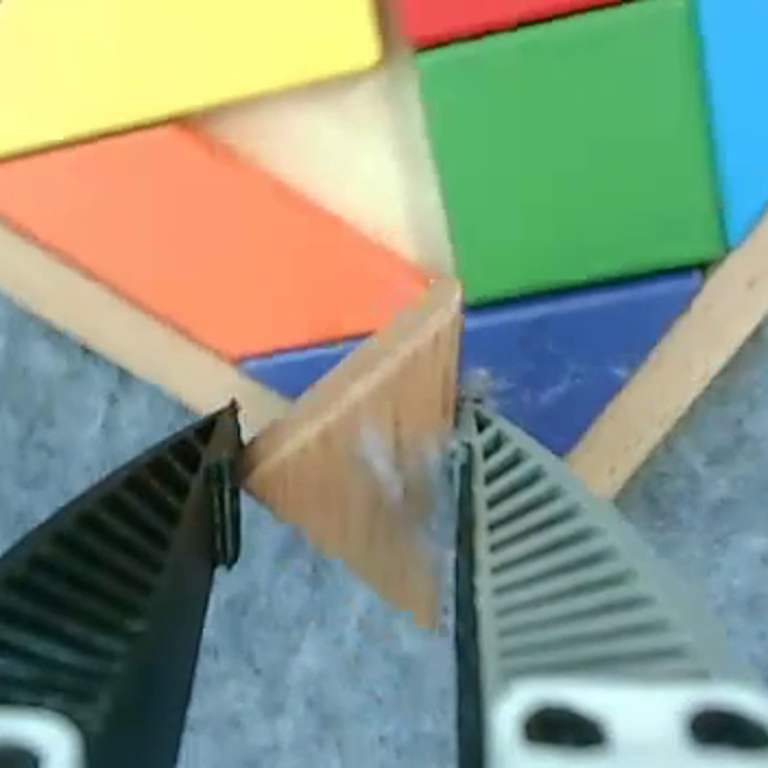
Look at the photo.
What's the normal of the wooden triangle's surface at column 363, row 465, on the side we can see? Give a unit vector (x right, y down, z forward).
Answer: (0.08, 0.53, -0.84)
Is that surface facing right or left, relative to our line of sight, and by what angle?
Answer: Right by 4 degrees.
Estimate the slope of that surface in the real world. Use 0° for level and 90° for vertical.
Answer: 10 degrees.
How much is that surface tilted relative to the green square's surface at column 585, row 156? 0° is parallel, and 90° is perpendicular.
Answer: 11 degrees.
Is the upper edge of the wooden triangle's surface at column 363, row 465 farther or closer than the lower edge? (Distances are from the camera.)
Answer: Closer.
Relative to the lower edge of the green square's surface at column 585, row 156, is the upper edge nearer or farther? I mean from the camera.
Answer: Nearer.
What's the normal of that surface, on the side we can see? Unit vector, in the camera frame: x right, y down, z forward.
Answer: (-0.09, 0.47, -0.88)
